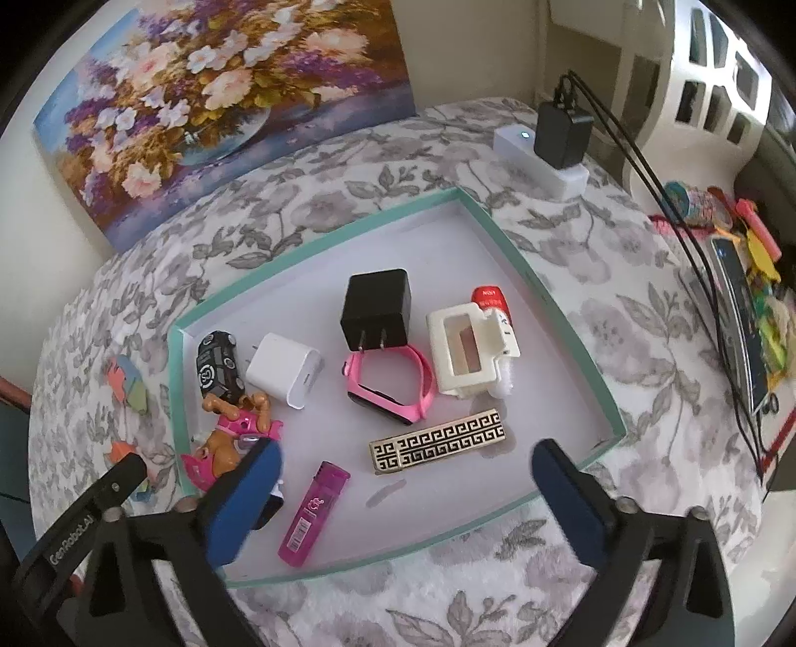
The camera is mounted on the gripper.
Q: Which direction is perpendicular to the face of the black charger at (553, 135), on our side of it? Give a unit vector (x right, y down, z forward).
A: (-0.85, 0.52, -0.08)
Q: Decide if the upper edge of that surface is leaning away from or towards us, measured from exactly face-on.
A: towards us
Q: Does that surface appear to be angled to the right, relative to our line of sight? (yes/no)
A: no
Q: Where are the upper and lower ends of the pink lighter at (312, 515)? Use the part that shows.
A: (337, 466) and (287, 563)
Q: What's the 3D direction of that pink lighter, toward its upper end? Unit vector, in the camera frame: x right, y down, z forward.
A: (0.45, -0.83, 0.33)
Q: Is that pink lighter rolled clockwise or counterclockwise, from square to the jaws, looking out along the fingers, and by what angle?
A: clockwise by 30°
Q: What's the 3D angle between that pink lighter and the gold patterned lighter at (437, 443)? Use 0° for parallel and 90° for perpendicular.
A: 48°
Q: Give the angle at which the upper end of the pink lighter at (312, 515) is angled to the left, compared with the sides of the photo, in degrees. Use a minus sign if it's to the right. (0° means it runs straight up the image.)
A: -27
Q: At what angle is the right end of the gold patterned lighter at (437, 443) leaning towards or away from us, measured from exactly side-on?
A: away from us by 1°
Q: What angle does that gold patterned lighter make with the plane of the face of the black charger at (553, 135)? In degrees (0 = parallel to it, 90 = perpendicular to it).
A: 75°
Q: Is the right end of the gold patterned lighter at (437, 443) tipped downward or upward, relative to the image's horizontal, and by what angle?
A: upward by 17°
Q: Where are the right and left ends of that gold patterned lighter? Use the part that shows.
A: (501, 422) and (372, 461)
